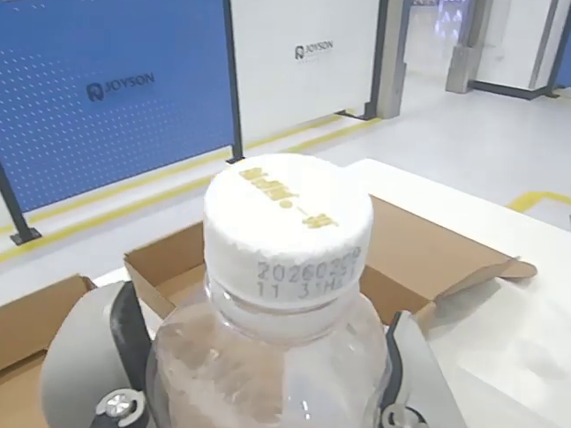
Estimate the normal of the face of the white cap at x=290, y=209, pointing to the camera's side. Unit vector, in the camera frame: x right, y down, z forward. [0.05, -0.79, -0.61]
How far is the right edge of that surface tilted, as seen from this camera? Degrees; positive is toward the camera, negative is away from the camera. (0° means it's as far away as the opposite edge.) -6
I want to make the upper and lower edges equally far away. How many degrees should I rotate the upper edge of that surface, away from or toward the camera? Turn it toward the camera by 53°.
